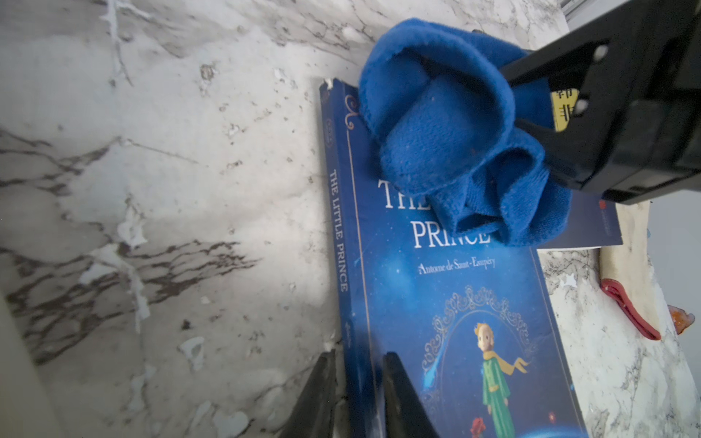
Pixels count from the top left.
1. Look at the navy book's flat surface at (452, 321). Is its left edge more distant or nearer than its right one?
Nearer
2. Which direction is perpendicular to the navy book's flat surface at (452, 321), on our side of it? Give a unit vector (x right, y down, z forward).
(0.43, -0.23, -0.87)
